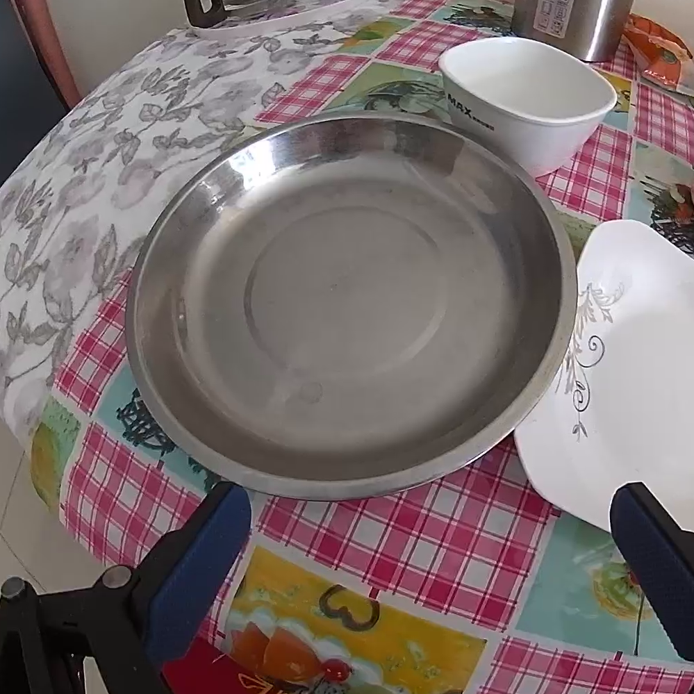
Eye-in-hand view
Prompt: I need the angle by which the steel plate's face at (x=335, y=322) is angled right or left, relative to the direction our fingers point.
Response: Right by 2 degrees.

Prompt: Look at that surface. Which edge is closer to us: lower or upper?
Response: The lower edge.

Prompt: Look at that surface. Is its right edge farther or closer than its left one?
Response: Closer.

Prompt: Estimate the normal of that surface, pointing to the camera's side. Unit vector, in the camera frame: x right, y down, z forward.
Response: (-0.13, -0.42, -0.90)

